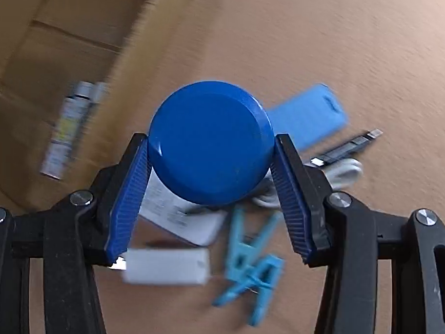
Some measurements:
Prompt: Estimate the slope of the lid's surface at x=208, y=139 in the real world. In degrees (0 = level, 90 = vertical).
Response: 8 deg

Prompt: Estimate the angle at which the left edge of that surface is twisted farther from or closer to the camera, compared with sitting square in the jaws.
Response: farther from the camera by 2 deg

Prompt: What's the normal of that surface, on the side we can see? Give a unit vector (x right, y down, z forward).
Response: [0.02, -0.05, -1.00]

